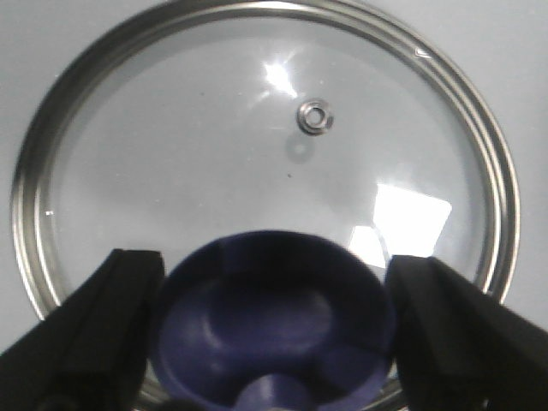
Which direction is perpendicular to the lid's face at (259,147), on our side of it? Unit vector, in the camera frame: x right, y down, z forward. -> (0.01, 0.35, -0.94)
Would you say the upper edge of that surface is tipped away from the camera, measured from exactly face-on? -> no
